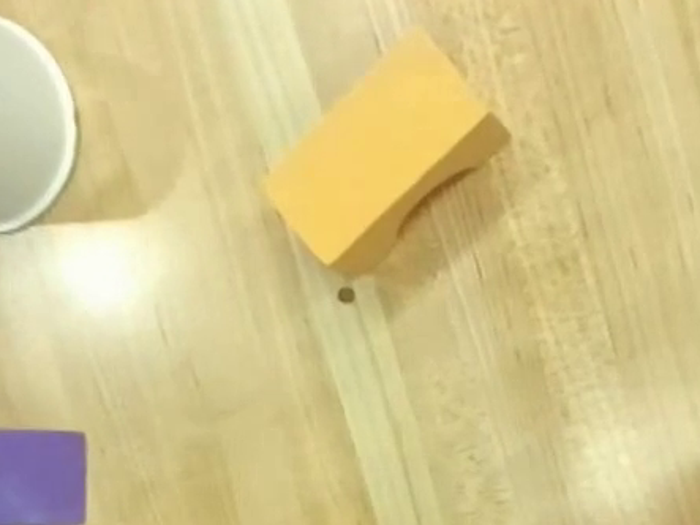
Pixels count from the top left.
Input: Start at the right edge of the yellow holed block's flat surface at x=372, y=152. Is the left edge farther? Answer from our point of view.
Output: yep
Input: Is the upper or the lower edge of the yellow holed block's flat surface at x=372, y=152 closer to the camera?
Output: lower
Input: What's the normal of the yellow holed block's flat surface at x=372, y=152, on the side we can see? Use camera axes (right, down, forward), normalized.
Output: (-0.35, -0.08, -0.93)
